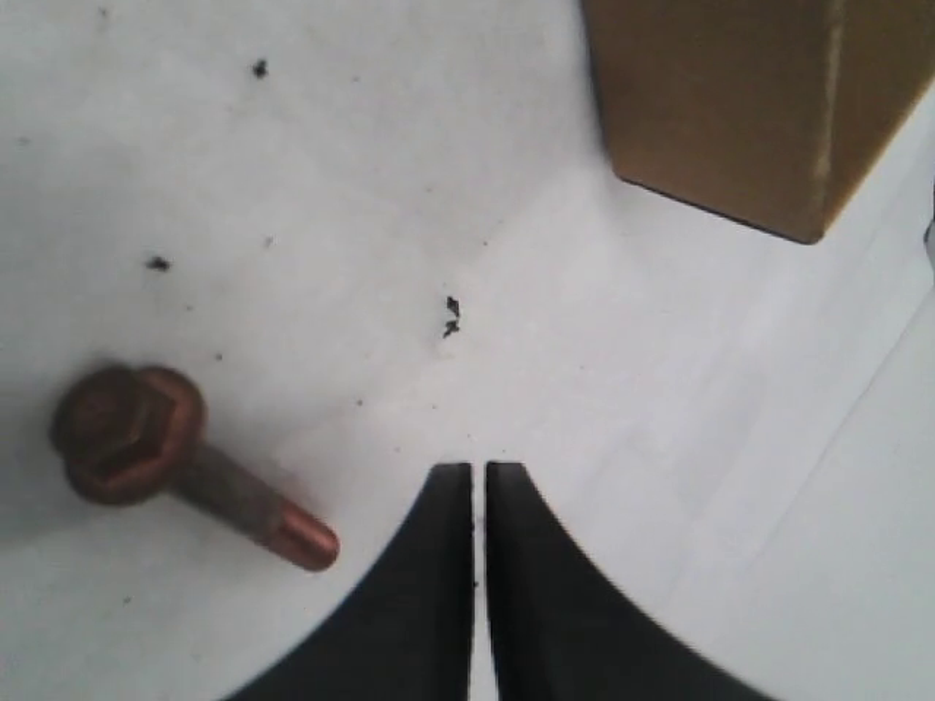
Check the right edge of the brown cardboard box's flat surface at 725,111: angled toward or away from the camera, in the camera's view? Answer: toward the camera
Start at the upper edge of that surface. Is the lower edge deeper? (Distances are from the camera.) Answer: yes
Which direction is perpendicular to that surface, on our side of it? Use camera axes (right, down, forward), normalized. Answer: x=-0.62, y=0.74, z=-0.27
